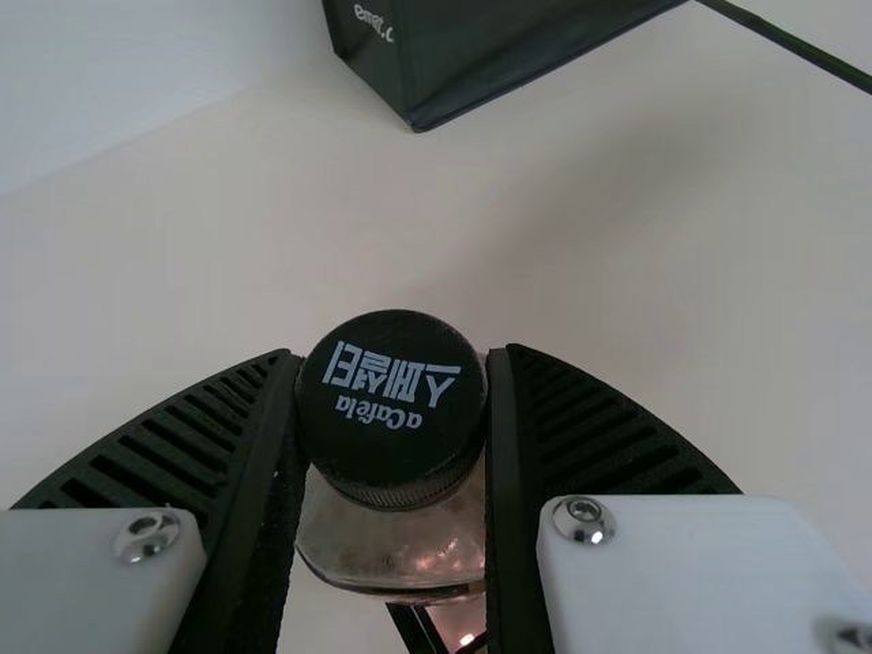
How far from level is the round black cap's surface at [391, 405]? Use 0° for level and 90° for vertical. 5°
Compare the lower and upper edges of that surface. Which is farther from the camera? The upper edge
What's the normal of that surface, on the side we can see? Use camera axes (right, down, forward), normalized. (-0.05, -0.55, -0.84)
